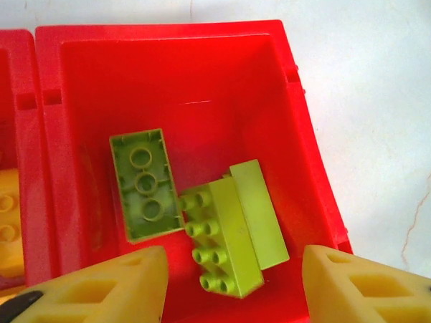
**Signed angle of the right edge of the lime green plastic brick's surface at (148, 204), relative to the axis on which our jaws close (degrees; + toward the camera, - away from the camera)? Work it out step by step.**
Normal (right, down, forward): x=0.18, y=-0.17, z=-0.97
Line between the fingertips: x=1.00, y=-0.01, z=-0.07
Result: -14

